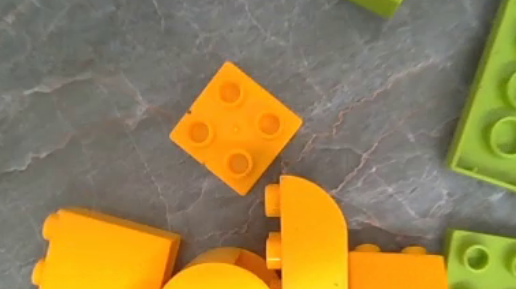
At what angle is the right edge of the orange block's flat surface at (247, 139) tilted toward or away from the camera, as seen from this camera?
4° toward.

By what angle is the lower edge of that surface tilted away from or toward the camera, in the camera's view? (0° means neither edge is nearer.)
3° toward.

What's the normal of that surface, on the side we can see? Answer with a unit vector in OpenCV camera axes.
x=-0.05, y=-0.04, z=-1.00

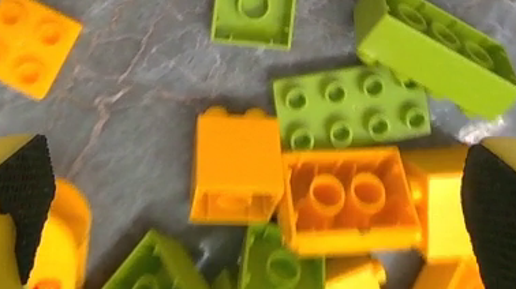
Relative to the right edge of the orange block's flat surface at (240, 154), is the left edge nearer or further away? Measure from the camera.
Nearer.

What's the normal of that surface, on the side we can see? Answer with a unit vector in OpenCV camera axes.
x=0.17, y=-0.47, z=-0.87

